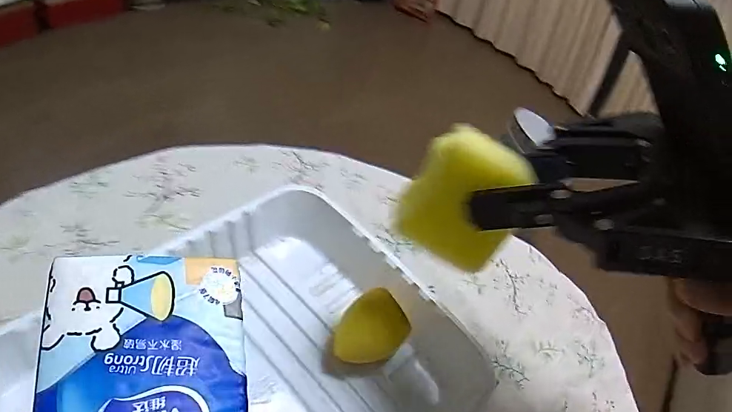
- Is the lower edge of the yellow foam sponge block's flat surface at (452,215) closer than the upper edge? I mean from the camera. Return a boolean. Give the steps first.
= Normal (right, down, forward): [-0.02, 0.52, -0.86]
Result: false
